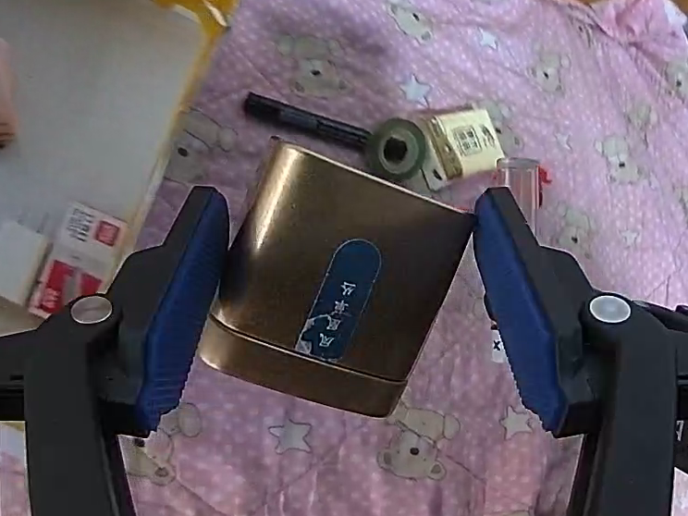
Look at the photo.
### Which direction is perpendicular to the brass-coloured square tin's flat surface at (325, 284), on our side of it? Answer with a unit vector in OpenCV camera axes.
x=0.14, y=0.25, z=-0.96

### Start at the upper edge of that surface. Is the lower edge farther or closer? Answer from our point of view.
farther

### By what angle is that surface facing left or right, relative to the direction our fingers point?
right by 8 deg

